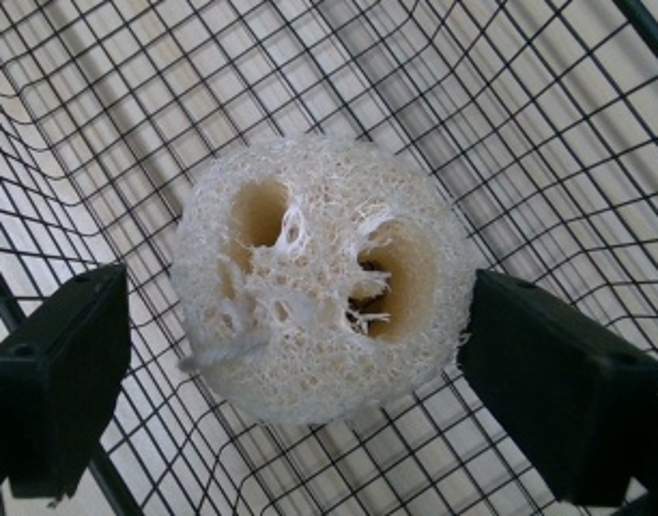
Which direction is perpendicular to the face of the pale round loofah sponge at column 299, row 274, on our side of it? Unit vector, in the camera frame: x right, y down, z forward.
[0.12, -0.13, -0.98]
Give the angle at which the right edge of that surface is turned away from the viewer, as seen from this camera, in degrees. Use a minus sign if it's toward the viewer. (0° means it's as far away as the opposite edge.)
4
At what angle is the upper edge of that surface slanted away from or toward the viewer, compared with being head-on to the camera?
5° away from the viewer
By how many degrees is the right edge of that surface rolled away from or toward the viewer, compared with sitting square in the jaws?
3° toward the viewer
